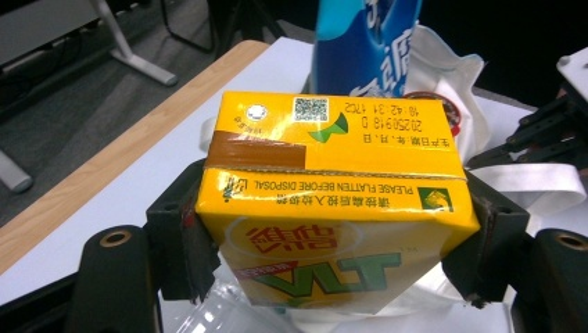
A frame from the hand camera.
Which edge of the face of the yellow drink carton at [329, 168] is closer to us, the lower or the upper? lower
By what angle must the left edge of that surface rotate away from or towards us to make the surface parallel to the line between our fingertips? 0°
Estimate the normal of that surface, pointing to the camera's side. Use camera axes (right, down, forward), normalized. (0.00, -0.49, -0.87)
